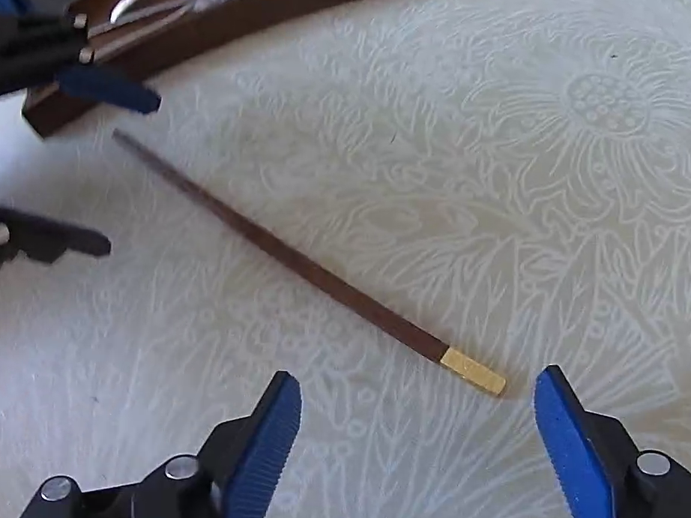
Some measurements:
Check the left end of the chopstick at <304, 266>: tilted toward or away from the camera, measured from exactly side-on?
Away
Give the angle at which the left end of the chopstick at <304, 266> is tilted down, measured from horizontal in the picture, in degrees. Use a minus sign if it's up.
-34
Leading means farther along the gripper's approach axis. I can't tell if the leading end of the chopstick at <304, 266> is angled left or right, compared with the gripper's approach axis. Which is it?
Left
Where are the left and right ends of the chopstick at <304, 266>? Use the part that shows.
<114, 132> and <503, 391>
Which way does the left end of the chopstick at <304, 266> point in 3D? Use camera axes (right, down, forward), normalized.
[-0.77, -0.47, 0.44]
